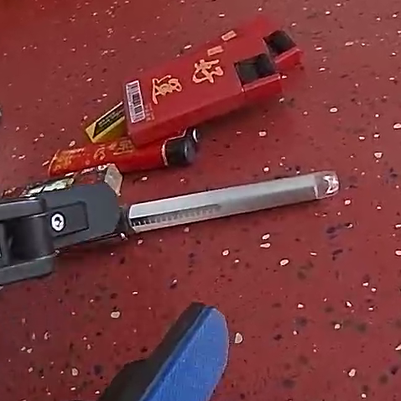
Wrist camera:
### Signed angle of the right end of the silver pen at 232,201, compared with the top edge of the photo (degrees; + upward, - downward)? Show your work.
Ends: right 339,182; left 126,220
Result: 10

